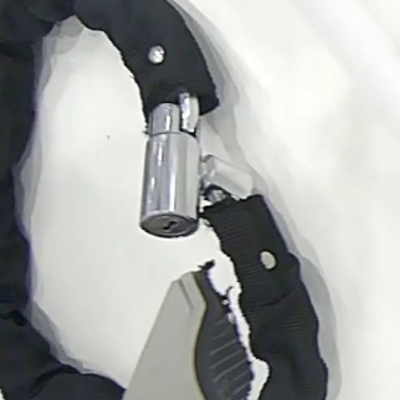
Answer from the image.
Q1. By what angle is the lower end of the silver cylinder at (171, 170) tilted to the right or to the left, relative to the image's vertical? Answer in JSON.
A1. {"direction": "none", "degrees": 0}

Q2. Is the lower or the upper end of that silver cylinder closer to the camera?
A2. lower

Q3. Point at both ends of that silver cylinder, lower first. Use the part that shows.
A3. (171, 236) and (171, 102)

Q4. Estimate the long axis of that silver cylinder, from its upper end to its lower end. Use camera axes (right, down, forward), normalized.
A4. x=0.01, y=0.86, z=-0.50

